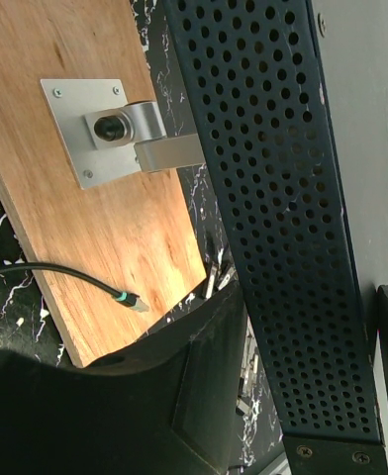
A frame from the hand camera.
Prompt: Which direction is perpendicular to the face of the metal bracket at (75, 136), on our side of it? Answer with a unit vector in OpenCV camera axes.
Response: x=0.83, y=-0.08, z=-0.56

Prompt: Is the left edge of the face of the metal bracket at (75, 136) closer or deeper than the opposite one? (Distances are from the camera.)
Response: Closer.

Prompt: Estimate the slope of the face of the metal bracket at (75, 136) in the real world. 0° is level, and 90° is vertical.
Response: 1°.

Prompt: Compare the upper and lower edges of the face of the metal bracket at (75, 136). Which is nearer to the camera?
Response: Lower.

